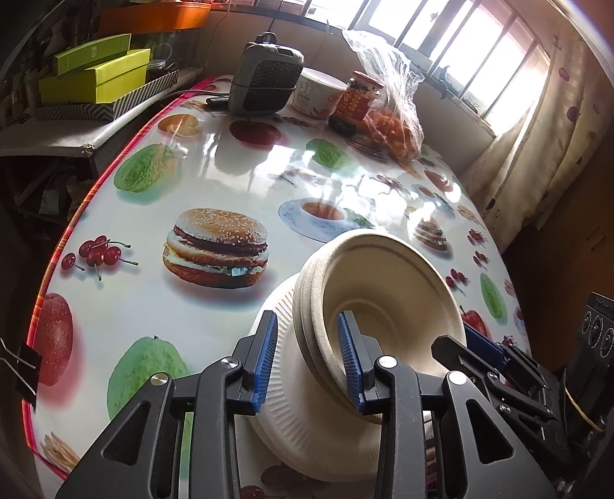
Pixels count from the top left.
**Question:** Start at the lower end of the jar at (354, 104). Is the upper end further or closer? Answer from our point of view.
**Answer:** Closer.

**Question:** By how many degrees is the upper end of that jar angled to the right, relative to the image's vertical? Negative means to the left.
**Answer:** 29

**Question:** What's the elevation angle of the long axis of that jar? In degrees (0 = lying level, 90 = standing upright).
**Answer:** 88°.

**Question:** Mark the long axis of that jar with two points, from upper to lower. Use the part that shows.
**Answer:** (370, 76) and (338, 133)

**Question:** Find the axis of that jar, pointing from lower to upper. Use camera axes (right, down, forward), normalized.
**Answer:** x=0.37, y=-0.56, z=-0.74

